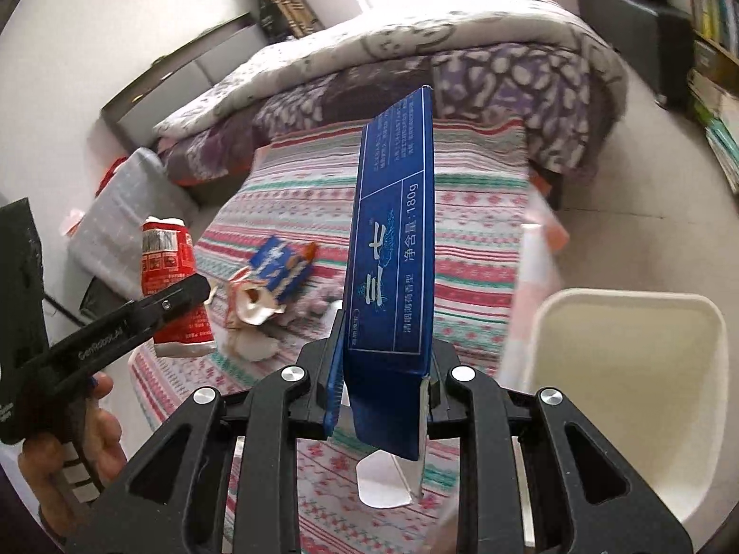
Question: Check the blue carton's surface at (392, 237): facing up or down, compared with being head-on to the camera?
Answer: up

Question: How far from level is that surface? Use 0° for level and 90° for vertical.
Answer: 29 degrees

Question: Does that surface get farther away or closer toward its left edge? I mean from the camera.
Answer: farther away

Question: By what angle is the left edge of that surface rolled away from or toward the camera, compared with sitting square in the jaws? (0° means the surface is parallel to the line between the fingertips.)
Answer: away from the camera by 47 degrees

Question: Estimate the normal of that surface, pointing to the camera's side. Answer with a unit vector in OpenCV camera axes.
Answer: x=-0.75, y=-0.17, z=-0.64

